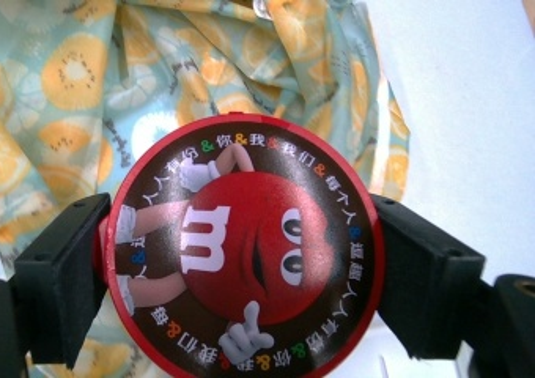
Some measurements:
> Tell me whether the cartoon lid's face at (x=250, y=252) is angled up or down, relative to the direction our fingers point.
Up.
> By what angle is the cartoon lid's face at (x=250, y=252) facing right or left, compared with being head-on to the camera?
Right by 10°.
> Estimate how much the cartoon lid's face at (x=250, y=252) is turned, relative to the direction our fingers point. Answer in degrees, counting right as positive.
1
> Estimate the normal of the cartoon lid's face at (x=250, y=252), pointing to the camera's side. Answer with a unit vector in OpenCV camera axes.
x=0.21, y=-0.08, z=-0.97
